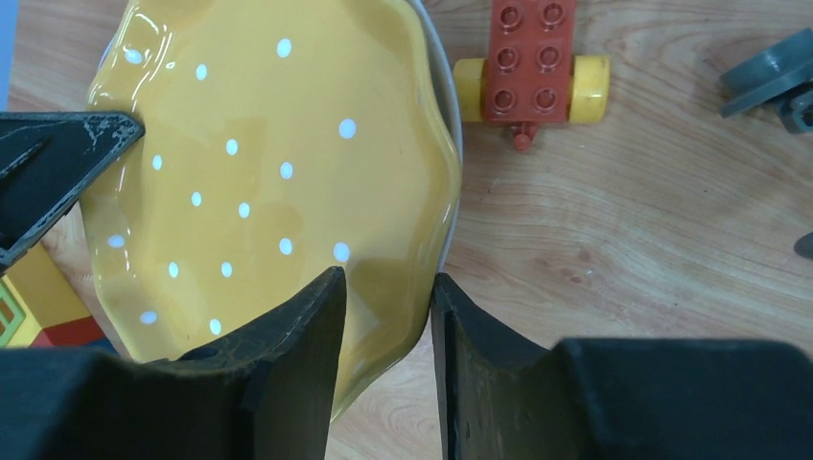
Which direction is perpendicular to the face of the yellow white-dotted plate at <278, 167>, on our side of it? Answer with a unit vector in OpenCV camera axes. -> x=-0.43, y=0.07, z=-0.90
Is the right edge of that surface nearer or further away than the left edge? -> Nearer.
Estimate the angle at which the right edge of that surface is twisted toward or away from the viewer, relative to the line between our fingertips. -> 25 degrees toward.
